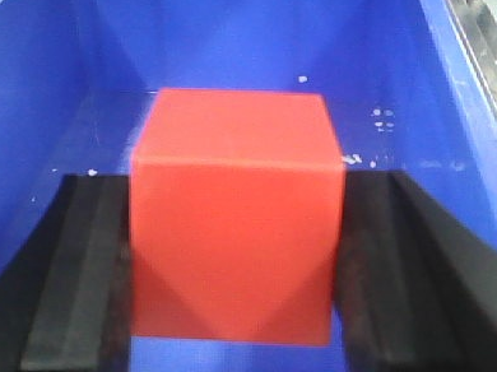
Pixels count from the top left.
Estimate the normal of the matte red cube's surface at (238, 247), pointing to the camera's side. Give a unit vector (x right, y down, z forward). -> x=0.03, y=0.55, z=-0.84
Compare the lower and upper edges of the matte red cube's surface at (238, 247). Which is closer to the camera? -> Upper.
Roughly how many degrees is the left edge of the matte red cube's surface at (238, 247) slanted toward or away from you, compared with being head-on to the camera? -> 1° toward.
